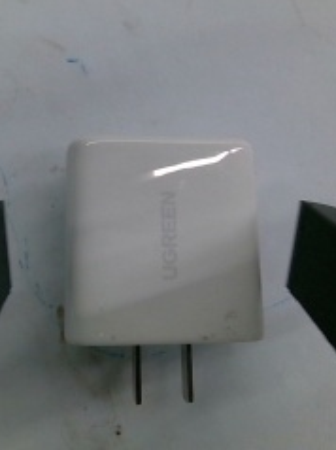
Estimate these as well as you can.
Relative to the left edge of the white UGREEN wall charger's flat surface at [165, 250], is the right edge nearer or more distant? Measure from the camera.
More distant

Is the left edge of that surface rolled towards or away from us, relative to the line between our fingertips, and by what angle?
3 degrees towards

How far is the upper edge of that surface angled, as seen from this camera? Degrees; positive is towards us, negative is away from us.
-4

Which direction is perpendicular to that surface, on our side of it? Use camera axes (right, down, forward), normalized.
[0.18, -0.12, -0.98]

